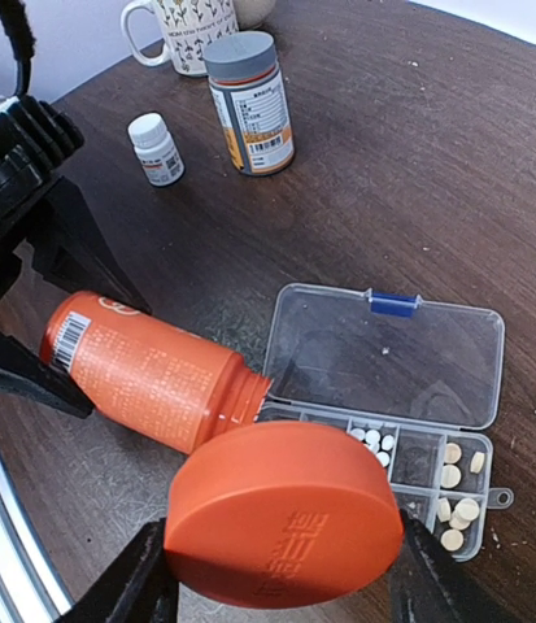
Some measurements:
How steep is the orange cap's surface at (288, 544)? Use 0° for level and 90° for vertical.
54°

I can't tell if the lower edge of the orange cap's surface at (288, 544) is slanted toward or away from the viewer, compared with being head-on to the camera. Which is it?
away

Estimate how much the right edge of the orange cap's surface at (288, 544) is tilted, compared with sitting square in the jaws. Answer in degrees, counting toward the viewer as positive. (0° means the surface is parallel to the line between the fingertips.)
-5

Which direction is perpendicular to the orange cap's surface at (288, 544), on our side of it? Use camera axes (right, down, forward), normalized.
x=0.06, y=0.37, z=-0.93

